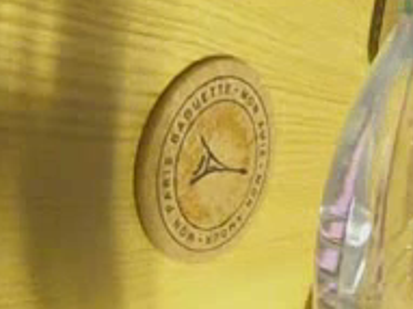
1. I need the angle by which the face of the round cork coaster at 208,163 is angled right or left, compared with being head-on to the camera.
53 deg right
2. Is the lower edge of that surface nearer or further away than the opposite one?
Further away
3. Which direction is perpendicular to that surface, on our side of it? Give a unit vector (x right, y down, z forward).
x=0.78, y=0.13, z=-0.61
